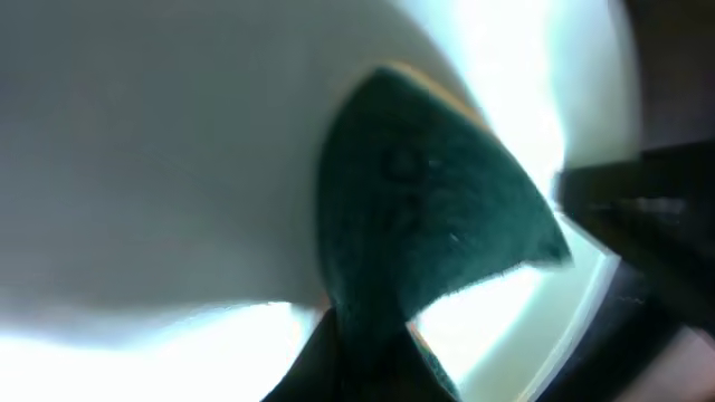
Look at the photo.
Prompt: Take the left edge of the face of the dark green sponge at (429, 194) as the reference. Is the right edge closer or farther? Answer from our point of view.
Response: farther

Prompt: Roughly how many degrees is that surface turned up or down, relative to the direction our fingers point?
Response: 17° up

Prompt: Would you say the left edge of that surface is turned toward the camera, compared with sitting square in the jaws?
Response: yes

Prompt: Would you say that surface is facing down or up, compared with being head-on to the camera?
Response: down

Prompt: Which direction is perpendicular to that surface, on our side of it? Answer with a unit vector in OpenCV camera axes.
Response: (0.43, 0.14, -0.89)

